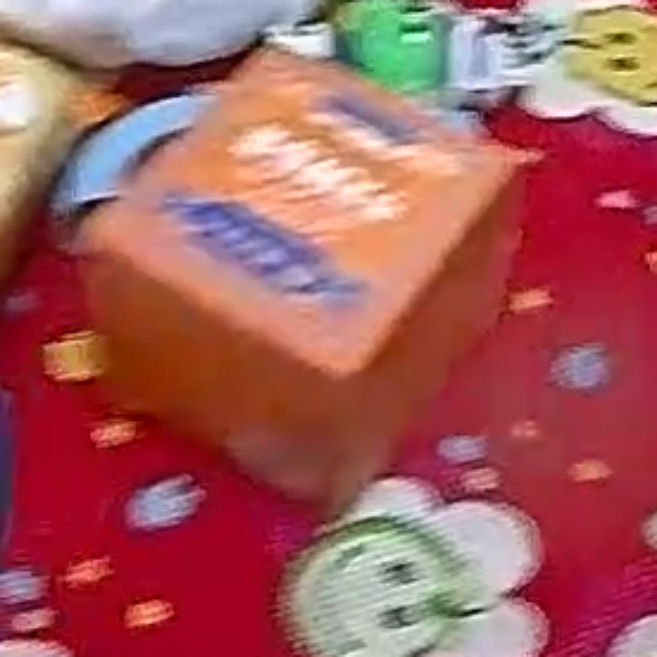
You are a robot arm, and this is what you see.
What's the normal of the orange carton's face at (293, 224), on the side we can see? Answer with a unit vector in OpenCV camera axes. [0.03, -0.54, -0.84]
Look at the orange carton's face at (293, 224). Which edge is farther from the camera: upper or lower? upper
